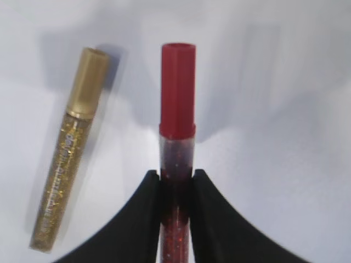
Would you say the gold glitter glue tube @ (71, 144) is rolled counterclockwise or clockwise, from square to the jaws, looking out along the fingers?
CW.
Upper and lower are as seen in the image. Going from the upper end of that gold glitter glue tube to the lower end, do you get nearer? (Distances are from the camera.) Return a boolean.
False
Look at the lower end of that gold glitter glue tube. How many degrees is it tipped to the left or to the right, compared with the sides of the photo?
Left by 16°.
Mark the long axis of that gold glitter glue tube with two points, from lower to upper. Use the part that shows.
(40, 251) and (98, 50)
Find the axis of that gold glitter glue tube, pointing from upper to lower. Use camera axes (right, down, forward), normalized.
(-0.37, 0.85, 0.38)
